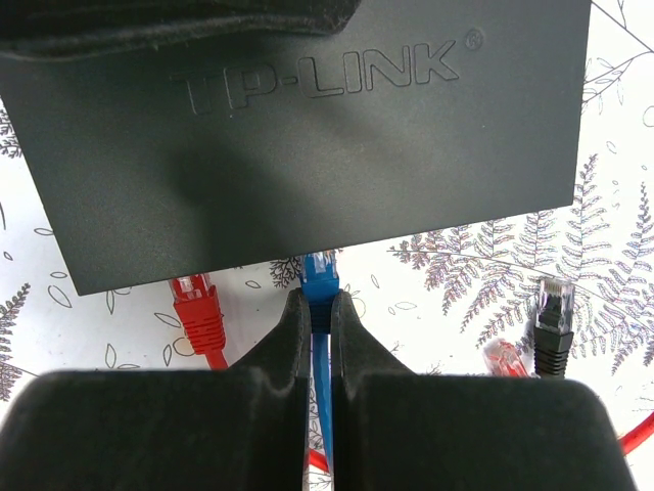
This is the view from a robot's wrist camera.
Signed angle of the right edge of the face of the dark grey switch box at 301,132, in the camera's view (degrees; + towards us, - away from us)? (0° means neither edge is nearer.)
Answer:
-6
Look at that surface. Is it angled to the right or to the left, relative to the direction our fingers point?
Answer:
To the right.
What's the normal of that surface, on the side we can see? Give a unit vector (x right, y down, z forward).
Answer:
x=0.16, y=0.33, z=-0.93
